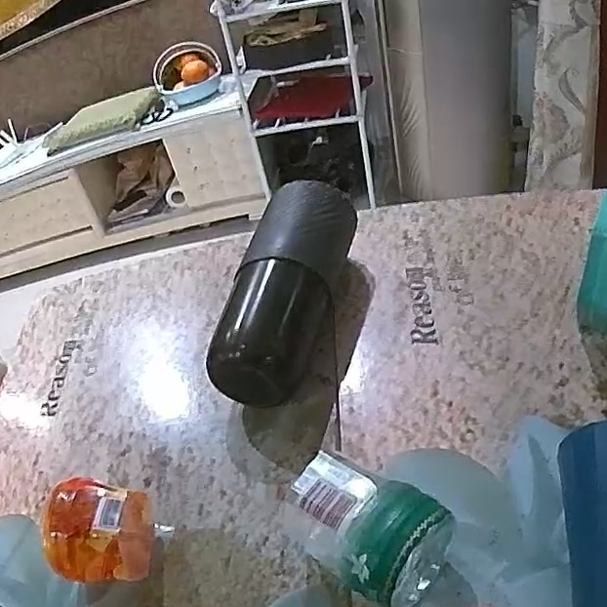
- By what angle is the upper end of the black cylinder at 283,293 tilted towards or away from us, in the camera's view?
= Away by 36°
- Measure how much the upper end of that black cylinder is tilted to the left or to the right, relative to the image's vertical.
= Right by 20°
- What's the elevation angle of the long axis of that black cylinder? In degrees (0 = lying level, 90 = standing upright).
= 8°
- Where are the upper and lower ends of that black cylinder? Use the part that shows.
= 324,184 and 246,405
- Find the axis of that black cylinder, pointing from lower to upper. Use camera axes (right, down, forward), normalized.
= (0.25, -0.79, 0.56)
